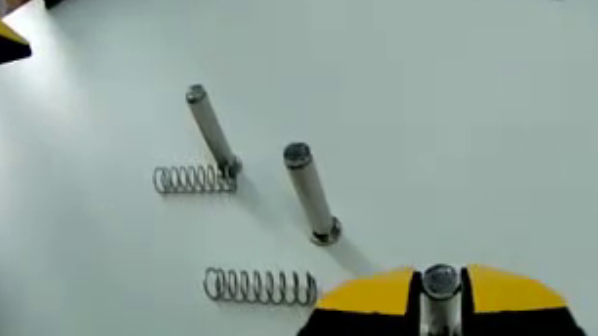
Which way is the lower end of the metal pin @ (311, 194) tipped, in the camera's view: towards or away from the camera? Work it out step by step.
Ends: lower (331, 243); upper (292, 143)
Axis, upper to lower (right, down, forward): [0.23, 0.65, 0.72]
Result: away from the camera
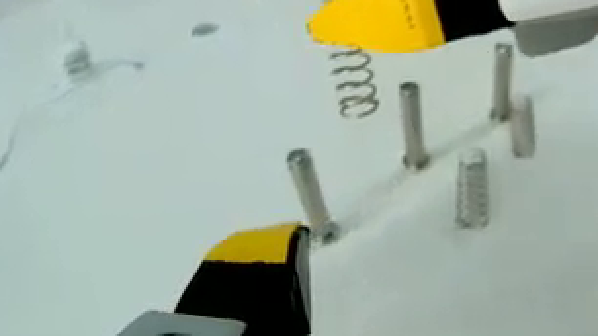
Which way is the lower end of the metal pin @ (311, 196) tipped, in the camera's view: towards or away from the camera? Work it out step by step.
Ends: lower (328, 242); upper (295, 150)
Axis, upper to lower (right, down, forward): [0.23, 0.74, 0.63]
Result: away from the camera
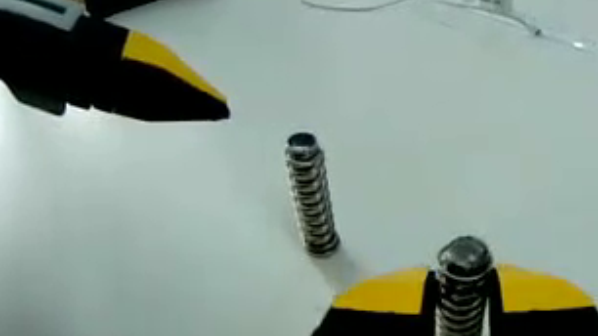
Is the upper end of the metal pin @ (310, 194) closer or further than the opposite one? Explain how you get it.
Ends: upper (300, 133); lower (323, 255)
Axis, lower to upper (right, down, forward): [-0.13, -0.79, -0.60]
Result: closer
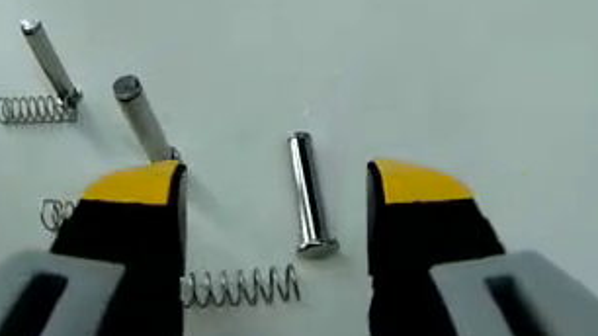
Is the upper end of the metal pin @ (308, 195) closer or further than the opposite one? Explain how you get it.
Ends: upper (298, 132); lower (318, 257)
Axis, lower to upper (right, down, forward): [-0.12, -0.83, 0.54]
Result: further
